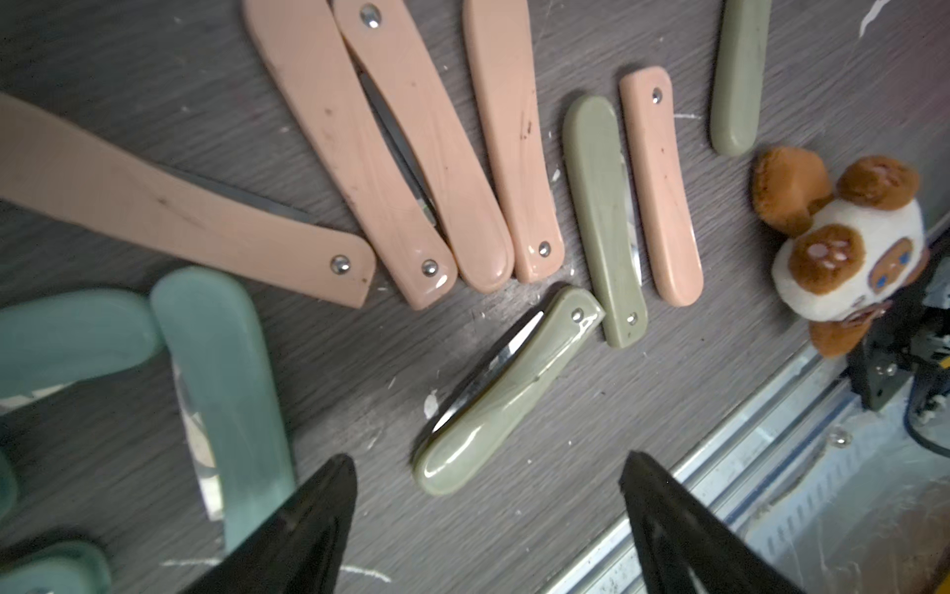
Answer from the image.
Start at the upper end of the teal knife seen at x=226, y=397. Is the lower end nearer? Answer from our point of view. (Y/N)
N
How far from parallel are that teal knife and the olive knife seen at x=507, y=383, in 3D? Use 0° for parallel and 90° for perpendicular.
51°
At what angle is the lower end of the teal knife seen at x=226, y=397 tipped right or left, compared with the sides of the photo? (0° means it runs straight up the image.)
right by 12°
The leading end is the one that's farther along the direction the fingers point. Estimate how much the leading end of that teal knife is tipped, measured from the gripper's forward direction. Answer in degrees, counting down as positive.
-75
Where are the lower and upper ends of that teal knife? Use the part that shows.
x=257, y=536 and x=198, y=266
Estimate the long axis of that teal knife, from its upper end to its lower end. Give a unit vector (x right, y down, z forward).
[0.06, 0.97, 0.23]
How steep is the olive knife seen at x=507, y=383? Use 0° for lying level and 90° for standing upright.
1°
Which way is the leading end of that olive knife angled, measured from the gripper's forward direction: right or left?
right
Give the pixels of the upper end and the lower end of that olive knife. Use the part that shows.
x=587, y=289 and x=420, y=487
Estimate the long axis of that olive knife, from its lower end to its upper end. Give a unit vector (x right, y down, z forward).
[0.69, -0.72, 0.11]
